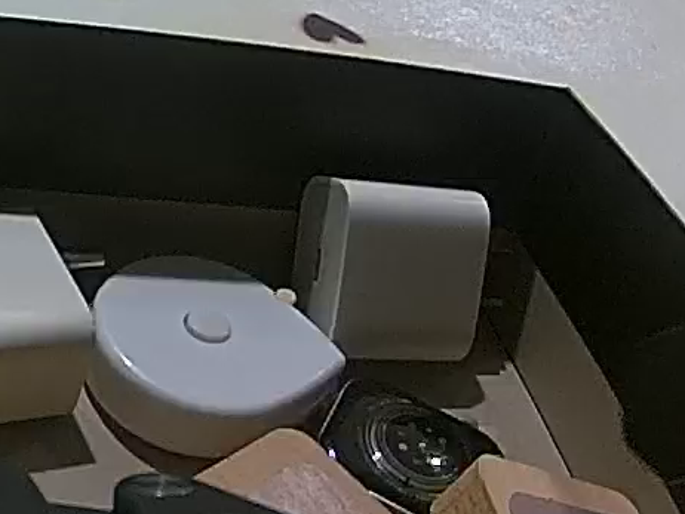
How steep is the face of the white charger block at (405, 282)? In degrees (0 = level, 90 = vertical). 63°
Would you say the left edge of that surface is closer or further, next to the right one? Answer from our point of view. closer
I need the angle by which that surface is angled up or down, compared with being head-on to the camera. down by 15°
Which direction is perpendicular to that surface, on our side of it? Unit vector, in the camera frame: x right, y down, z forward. [0.43, 0.21, -0.88]
